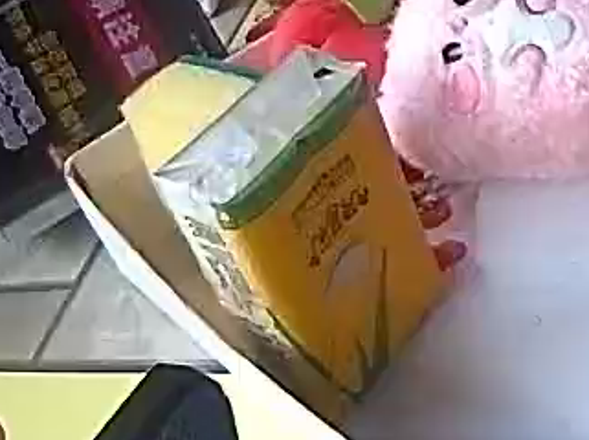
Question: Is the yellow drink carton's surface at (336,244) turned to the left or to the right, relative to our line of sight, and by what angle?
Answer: Right by 49°

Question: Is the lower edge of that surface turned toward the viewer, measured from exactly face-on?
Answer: Nope

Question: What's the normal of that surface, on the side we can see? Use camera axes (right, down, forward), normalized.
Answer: [0.72, 0.19, -0.67]

